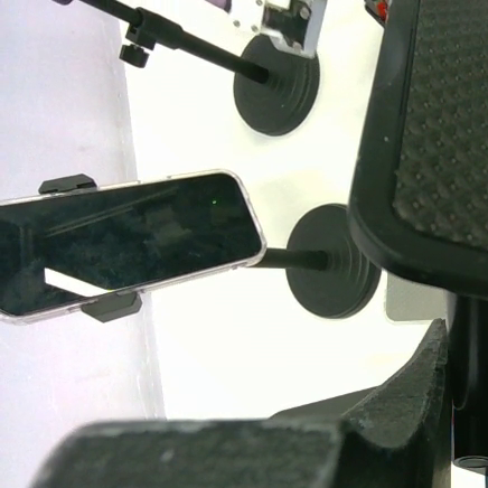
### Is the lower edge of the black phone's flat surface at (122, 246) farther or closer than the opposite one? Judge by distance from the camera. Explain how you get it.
Normal (right, down, forward): x=0.12, y=-0.34, z=-0.93
Result: Closer.

